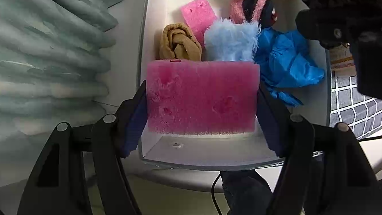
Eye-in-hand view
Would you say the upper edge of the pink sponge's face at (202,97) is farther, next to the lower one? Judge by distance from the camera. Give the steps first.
Normal (right, down, forward): x=-0.05, y=0.28, z=-0.96
Result: nope
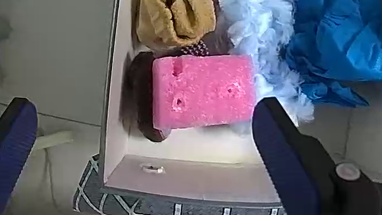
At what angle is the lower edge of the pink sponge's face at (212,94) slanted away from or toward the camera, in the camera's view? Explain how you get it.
Normal (right, down, forward): x=0.39, y=-0.03, z=-0.92
Result: toward the camera by 4 deg
